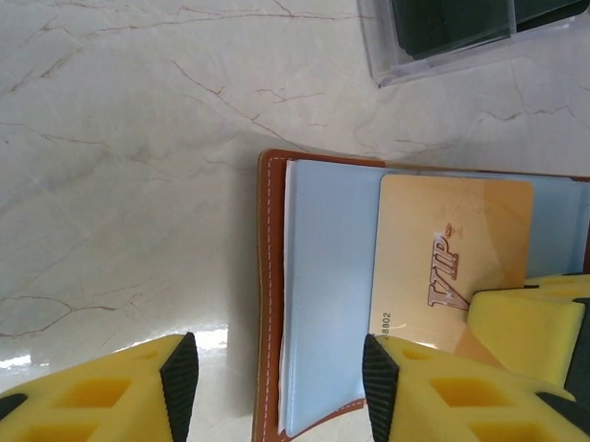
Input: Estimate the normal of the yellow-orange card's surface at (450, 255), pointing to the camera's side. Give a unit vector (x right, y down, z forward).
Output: (-0.06, 0.17, -0.98)
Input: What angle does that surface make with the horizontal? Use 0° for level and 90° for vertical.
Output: 31 degrees
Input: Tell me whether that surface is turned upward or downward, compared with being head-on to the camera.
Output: Down
